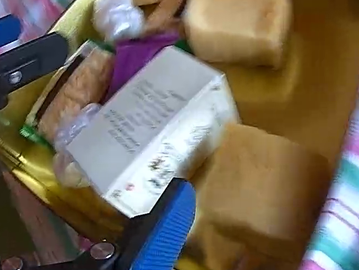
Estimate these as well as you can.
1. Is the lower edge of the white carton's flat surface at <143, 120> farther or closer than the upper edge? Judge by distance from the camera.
Closer.
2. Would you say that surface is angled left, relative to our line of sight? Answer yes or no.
Yes.
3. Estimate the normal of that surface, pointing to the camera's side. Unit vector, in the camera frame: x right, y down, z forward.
[-0.33, -0.50, -0.80]
